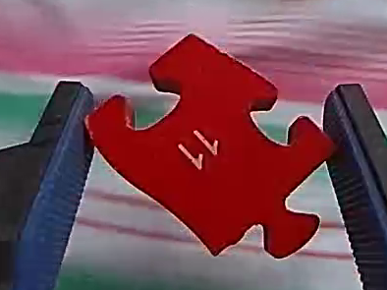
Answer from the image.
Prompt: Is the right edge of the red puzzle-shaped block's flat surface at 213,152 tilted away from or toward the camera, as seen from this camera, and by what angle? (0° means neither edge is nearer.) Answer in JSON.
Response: {"direction": "away", "degrees": 2}

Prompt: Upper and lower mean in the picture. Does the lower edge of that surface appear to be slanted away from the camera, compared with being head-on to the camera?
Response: no

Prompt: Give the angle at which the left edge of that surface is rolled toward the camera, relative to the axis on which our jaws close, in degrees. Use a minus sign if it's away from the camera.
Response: 1

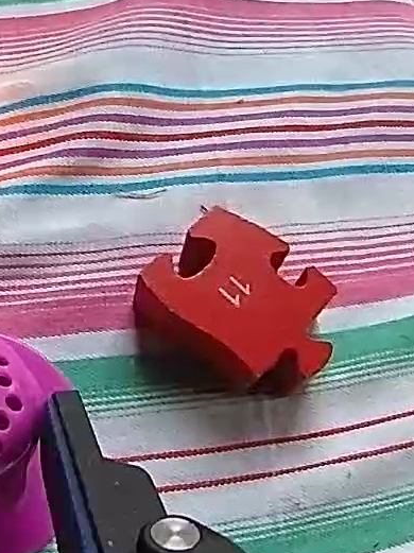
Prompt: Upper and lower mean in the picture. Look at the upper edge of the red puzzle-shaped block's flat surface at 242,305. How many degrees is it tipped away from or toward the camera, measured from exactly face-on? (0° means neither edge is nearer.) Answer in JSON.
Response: {"direction": "away", "degrees": 25}

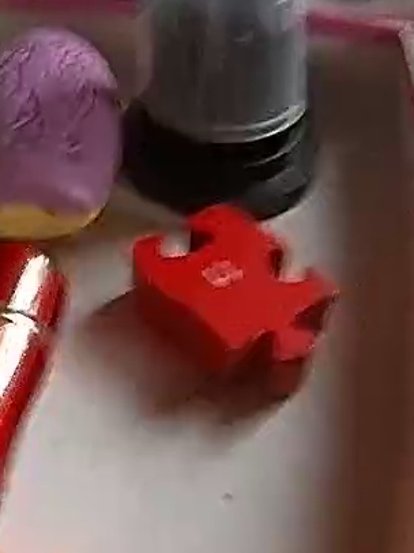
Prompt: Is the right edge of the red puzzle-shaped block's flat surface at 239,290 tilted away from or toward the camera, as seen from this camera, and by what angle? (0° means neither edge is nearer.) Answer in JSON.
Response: {"direction": "away", "degrees": 6}

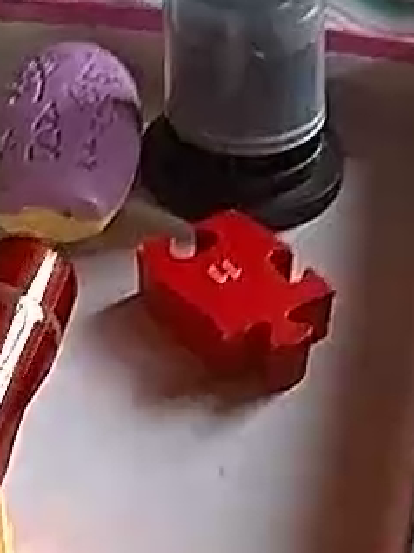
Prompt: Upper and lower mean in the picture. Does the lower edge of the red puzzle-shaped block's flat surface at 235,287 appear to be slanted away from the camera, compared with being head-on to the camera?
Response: no

